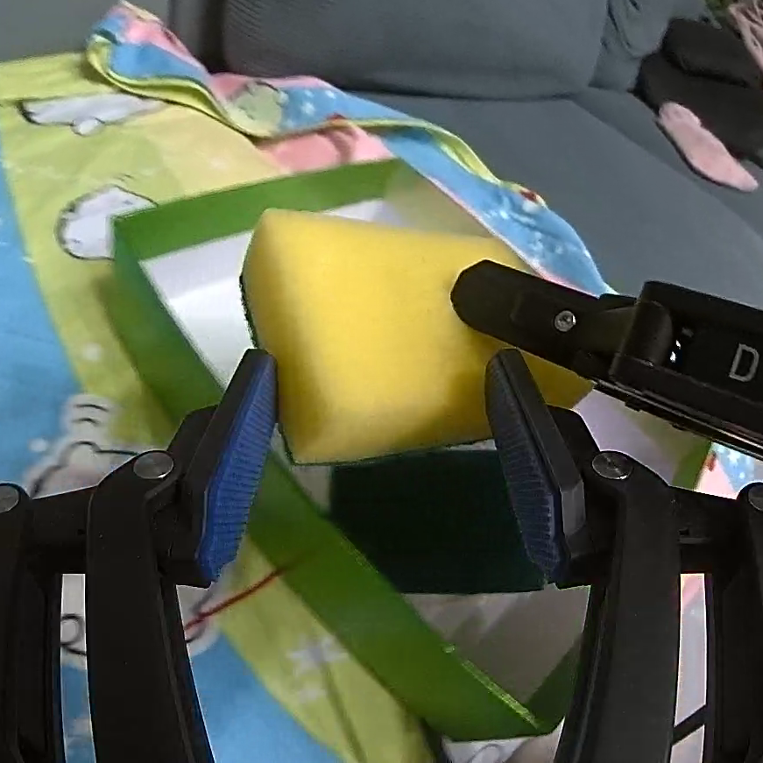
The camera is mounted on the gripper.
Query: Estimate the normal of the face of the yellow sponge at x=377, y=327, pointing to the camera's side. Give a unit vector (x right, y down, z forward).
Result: (0.46, -0.38, -0.80)
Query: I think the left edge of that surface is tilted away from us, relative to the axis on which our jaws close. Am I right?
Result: Nope.
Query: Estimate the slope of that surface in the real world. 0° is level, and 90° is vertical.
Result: 16°.
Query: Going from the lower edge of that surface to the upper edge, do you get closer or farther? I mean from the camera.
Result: Farther.
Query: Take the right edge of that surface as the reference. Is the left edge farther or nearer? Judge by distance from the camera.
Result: Nearer.
